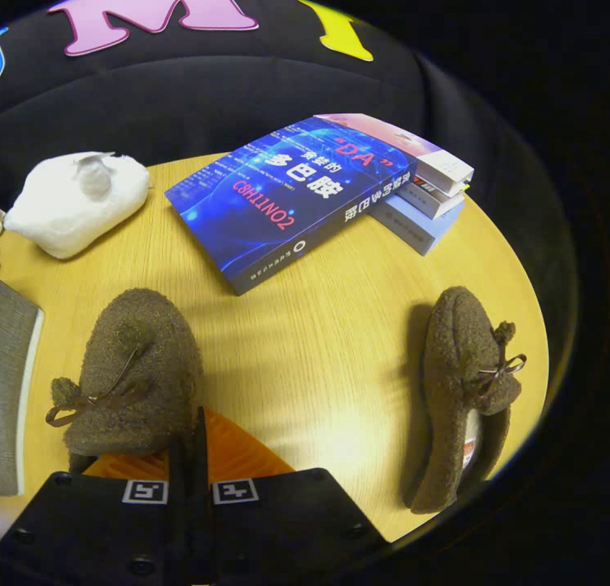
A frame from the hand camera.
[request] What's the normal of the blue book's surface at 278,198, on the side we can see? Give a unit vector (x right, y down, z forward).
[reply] (-0.06, -0.40, -0.92)
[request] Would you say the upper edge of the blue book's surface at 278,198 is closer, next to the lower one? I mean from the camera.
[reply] Nope
